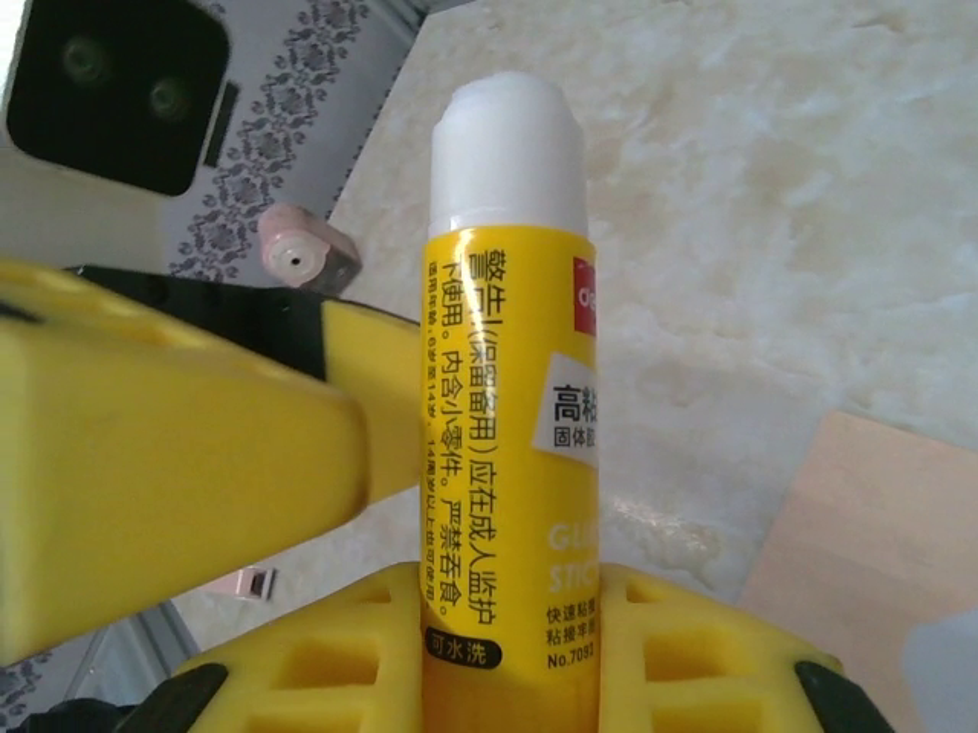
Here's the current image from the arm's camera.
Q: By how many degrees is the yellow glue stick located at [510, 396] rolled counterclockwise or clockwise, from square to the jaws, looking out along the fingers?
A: 1 deg counterclockwise
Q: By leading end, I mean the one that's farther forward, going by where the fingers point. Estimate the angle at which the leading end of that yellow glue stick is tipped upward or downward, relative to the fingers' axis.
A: 58 deg upward
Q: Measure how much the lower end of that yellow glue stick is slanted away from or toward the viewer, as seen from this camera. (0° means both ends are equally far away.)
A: 5 deg toward the viewer
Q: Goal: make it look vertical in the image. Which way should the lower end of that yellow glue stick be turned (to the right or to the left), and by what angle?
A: turn it 1 deg to the left
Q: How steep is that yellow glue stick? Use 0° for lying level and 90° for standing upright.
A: 17 deg
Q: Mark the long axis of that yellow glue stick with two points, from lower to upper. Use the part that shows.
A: [519, 732] and [502, 72]
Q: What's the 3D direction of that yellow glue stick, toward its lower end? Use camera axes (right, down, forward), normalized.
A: x=0.02, y=0.99, z=-0.11
